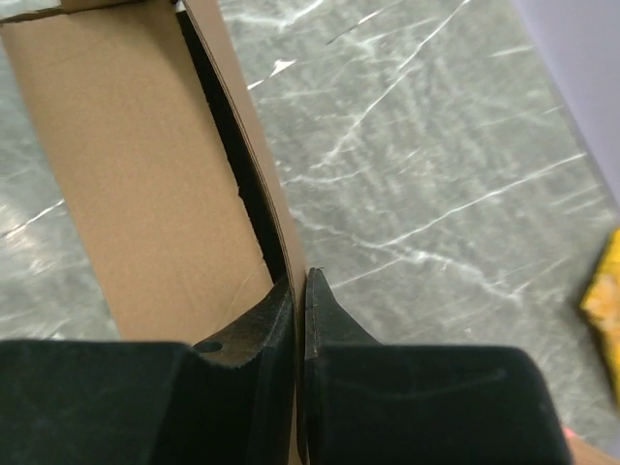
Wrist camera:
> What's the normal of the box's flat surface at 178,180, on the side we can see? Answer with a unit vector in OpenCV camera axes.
[0.33, -0.10, -0.94]
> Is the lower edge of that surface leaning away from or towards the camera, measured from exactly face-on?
Towards
